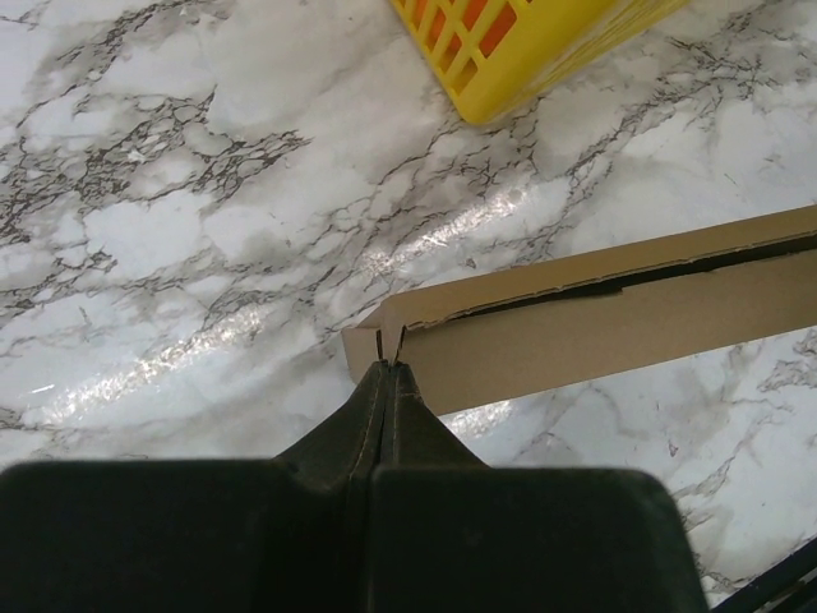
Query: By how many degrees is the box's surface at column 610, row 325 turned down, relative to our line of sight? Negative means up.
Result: 4
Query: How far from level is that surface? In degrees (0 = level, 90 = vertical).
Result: 4 degrees
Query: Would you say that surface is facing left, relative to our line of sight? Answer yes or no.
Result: no
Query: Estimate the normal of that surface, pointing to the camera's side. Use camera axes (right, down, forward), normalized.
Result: [0.21, 0.02, -0.98]
